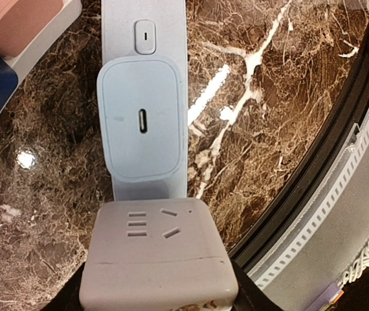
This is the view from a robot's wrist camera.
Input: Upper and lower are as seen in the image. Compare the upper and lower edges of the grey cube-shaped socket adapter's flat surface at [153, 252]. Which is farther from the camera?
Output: the upper edge
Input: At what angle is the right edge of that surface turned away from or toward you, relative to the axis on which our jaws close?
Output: away from me by 1°
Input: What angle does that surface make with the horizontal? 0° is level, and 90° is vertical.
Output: 85°
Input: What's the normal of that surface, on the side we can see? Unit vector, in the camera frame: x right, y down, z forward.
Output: [0.04, -0.92, -0.40]
